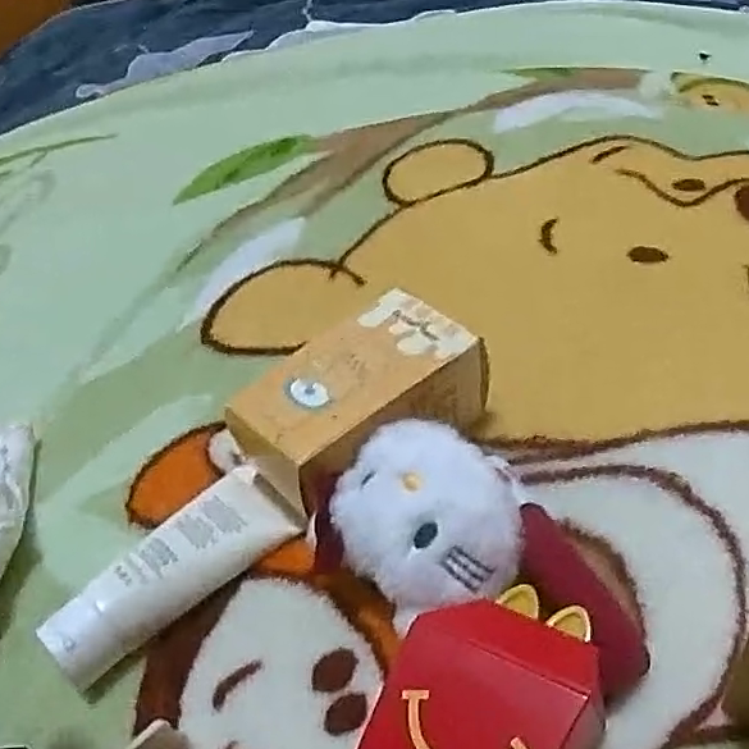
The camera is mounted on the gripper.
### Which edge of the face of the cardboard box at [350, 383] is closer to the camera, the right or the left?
right

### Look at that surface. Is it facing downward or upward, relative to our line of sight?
up

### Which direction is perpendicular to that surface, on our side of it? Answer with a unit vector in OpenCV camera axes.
x=-0.16, y=-0.68, z=-0.71

